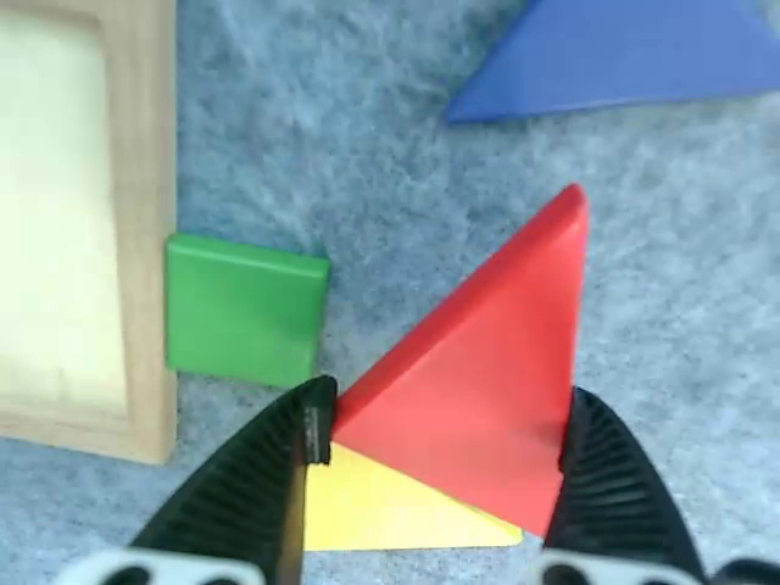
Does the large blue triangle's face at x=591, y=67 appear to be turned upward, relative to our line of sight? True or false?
false
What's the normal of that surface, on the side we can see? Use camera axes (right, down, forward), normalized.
(-0.07, 0.50, -0.86)
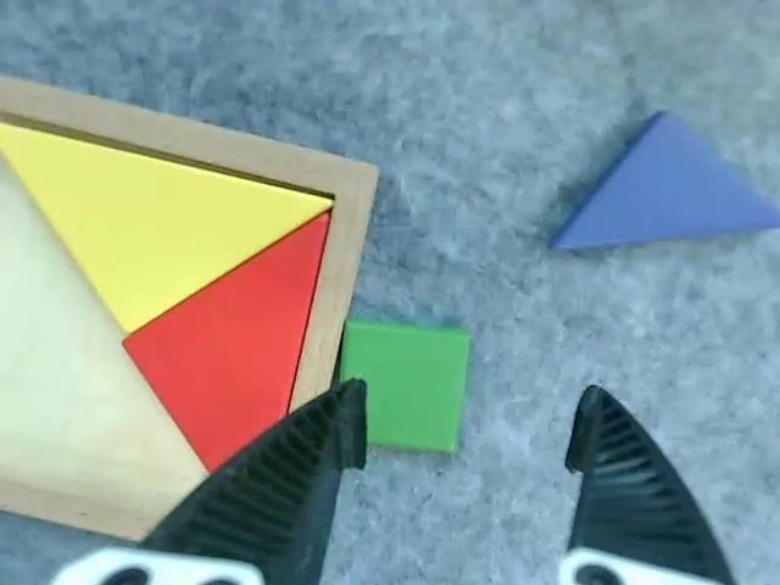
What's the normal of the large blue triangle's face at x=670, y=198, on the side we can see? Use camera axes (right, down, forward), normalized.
(-0.02, 0.09, -1.00)
